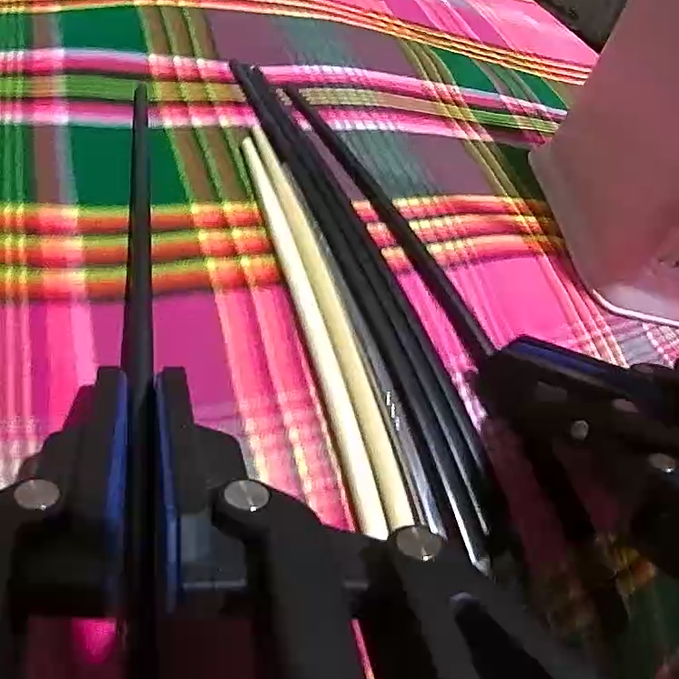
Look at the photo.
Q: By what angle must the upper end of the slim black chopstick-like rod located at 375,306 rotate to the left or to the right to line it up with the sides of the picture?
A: turn it 25° to the right
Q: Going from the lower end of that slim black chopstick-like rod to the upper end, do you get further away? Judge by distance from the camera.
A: yes
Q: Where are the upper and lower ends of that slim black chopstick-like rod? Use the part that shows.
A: 240,58 and 478,564
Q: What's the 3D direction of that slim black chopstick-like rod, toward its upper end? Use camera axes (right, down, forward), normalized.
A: x=-0.38, y=-0.86, z=0.34
